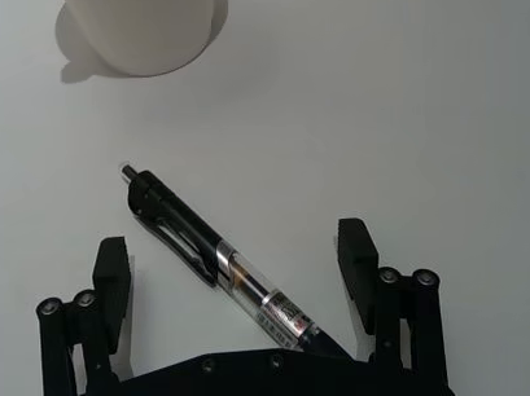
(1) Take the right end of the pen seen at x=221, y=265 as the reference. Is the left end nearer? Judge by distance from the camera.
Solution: no
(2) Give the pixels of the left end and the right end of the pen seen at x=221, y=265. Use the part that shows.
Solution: x=118, y=171 and x=337, y=371
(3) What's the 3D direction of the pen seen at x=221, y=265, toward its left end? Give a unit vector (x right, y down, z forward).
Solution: [-0.76, -0.59, 0.26]
